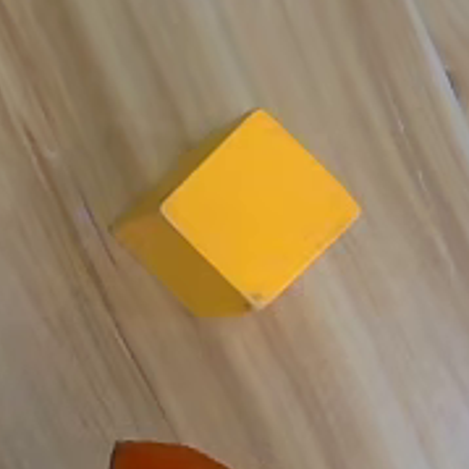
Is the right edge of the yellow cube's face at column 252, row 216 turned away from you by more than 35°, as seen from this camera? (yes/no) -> no
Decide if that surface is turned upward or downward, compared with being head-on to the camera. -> upward
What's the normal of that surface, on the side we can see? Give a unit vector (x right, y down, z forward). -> (0.38, -0.17, -0.91)
